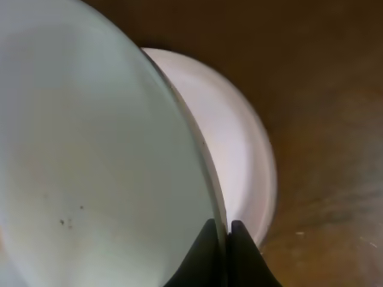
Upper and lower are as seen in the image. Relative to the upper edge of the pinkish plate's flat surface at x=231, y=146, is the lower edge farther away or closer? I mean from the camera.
Farther away

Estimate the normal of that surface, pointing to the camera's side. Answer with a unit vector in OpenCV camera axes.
[-0.24, 0.16, -0.96]

